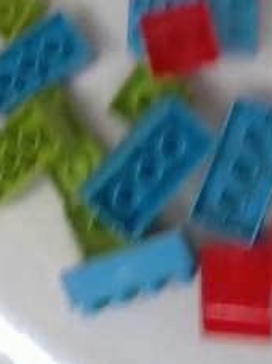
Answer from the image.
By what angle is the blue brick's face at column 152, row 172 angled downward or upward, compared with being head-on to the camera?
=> Down by 2°
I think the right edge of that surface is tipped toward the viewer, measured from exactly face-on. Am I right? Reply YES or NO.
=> NO
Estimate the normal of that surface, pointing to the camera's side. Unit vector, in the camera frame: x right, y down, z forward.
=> x=0.16, y=0.05, z=-0.99
